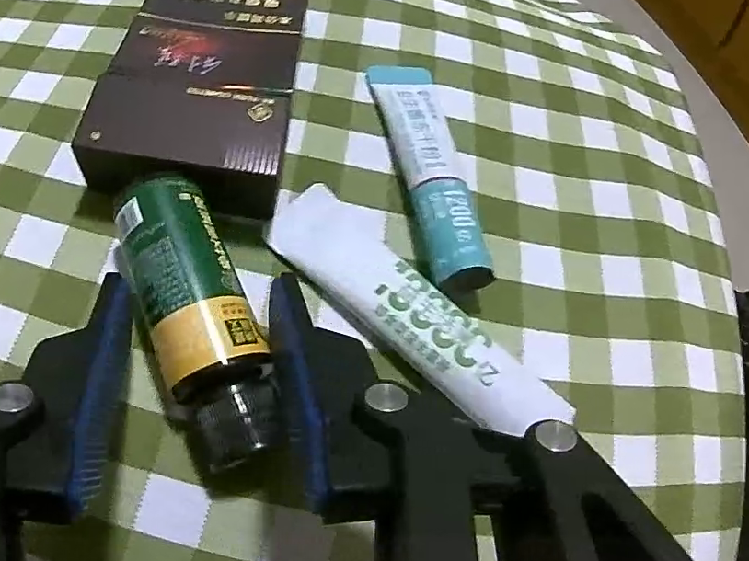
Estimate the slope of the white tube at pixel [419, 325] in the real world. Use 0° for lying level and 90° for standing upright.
5 degrees

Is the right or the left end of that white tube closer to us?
the right end

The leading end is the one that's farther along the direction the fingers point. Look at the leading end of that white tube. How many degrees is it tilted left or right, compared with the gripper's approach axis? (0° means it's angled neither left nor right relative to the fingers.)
left by 41 degrees

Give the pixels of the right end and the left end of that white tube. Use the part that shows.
[555, 442] and [279, 206]

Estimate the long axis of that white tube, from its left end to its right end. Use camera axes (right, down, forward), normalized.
x=0.74, y=0.62, z=-0.25

